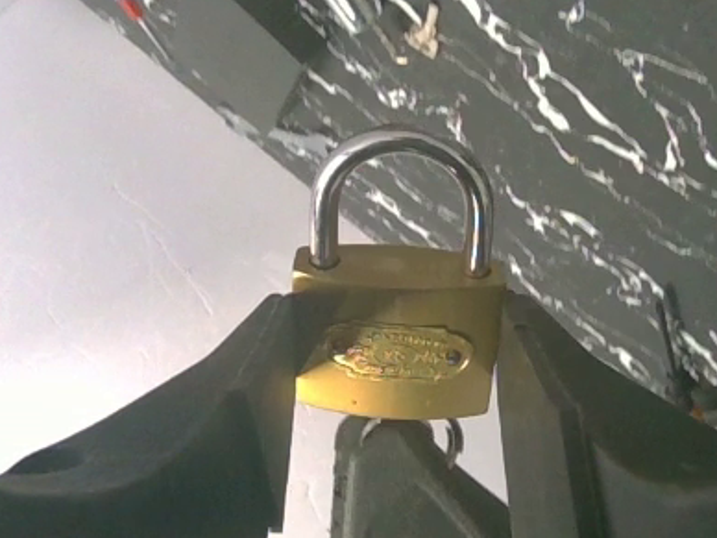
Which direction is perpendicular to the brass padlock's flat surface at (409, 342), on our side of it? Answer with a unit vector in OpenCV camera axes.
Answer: [-0.08, 0.46, -0.88]
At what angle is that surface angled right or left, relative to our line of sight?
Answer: 1 degree left
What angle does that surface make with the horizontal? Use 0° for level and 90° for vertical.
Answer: 52 degrees
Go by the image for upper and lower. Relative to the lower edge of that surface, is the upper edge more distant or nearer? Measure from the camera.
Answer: Nearer
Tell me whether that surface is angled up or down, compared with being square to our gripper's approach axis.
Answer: Up
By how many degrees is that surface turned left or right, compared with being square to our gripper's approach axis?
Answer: 2 degrees left
